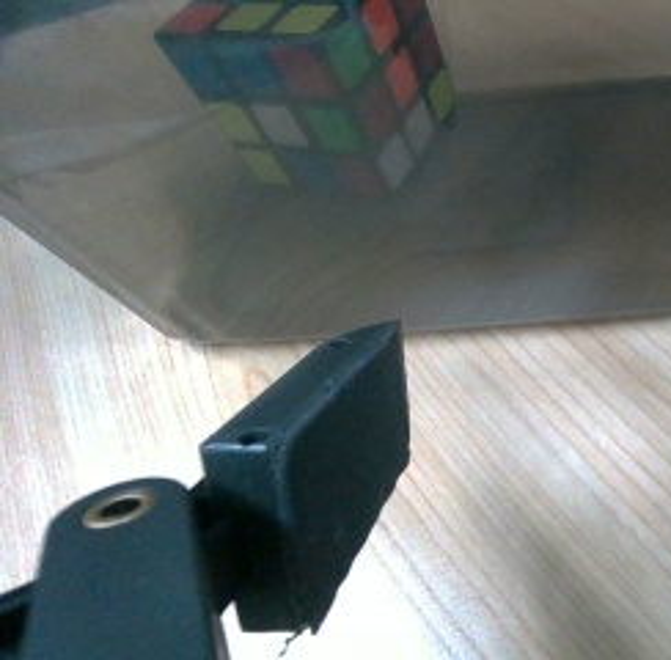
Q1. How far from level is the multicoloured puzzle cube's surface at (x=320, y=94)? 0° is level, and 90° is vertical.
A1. 85 deg

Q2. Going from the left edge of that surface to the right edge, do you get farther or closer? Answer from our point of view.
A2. closer

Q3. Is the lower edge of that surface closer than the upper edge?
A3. nope

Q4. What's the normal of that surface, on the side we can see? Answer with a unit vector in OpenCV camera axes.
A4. x=-0.16, y=0.84, z=-0.52

